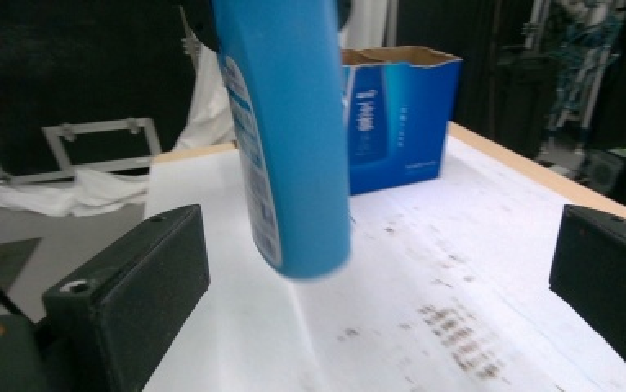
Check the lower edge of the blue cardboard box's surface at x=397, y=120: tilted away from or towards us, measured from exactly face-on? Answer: away
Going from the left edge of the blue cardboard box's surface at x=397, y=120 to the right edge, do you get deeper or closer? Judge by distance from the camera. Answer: deeper
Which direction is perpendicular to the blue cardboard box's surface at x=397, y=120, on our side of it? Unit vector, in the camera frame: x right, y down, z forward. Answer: [0.28, 0.51, -0.81]
